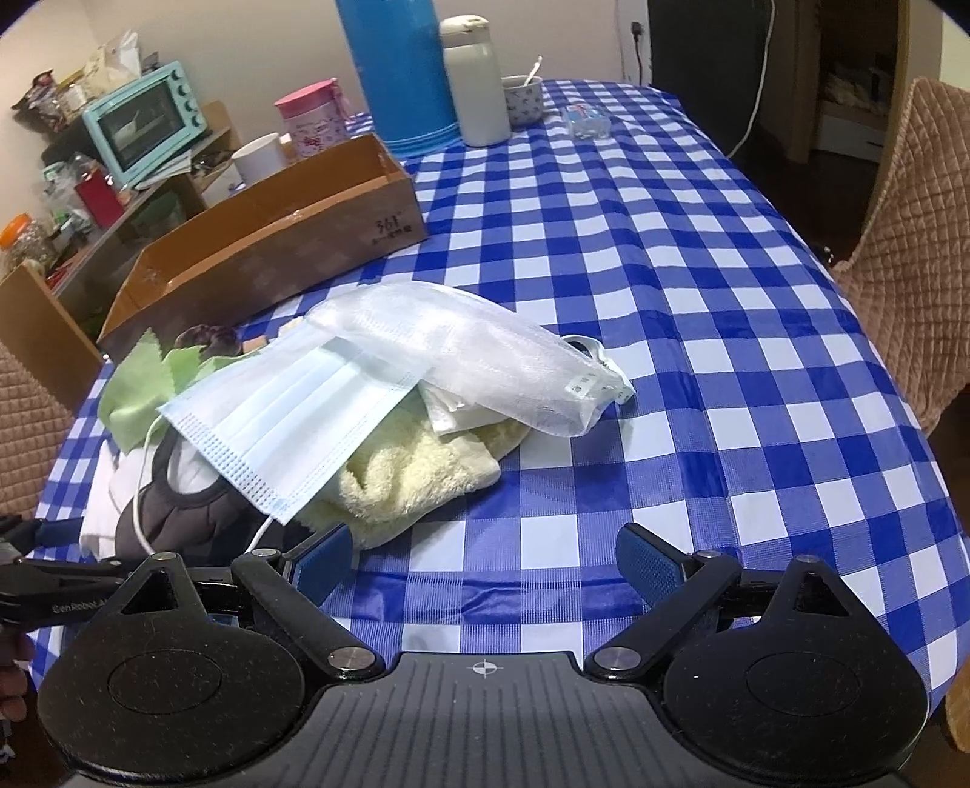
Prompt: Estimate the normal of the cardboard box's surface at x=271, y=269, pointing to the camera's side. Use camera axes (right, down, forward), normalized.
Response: x=0.35, y=0.69, z=-0.64

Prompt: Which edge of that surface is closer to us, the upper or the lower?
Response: Upper

